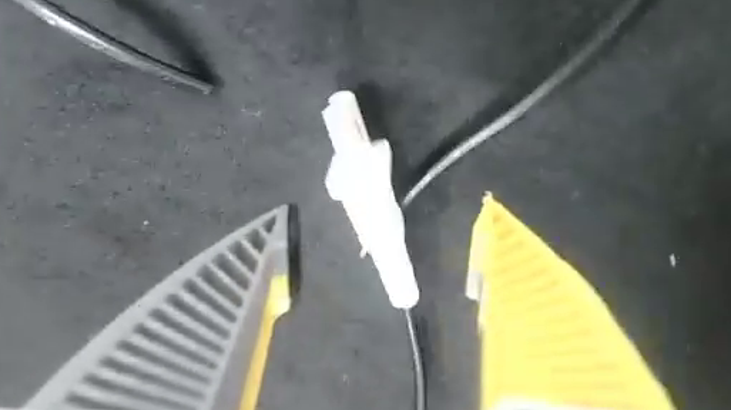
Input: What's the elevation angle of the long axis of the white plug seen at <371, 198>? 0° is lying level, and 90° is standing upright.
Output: 4°
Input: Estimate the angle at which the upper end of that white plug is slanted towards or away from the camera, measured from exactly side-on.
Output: towards by 14°
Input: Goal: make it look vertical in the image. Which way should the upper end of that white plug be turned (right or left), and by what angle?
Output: turn it right by 18°
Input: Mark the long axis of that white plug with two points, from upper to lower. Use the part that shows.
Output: <336, 92> and <407, 308>
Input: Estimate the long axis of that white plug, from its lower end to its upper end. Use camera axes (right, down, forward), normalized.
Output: x=-0.30, y=-0.92, z=-0.25
